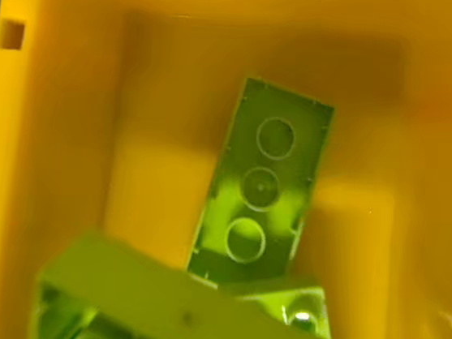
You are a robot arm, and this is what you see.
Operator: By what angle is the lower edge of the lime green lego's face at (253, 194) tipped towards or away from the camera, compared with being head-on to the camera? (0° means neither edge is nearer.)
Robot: 3° away from the camera
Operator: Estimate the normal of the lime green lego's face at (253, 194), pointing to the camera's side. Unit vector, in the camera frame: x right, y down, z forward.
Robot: [-0.11, 0.02, -0.99]
